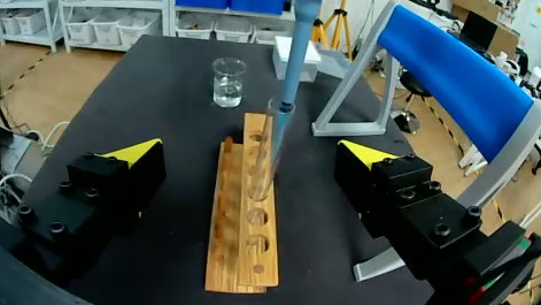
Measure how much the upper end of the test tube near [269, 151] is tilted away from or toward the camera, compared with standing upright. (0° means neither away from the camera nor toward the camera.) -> 1° away from the camera
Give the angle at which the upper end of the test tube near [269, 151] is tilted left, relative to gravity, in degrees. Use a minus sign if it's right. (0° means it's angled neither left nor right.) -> -2
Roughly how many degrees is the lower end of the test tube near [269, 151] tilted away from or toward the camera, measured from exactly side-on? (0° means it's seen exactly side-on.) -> 50° away from the camera
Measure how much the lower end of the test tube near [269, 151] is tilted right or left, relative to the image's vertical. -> 16° left
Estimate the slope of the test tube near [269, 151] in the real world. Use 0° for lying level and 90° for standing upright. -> 88°
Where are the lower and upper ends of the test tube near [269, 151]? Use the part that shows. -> [254, 200] and [283, 100]
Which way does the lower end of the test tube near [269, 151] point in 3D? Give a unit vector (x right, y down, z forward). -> [-0.18, 0.65, 0.74]
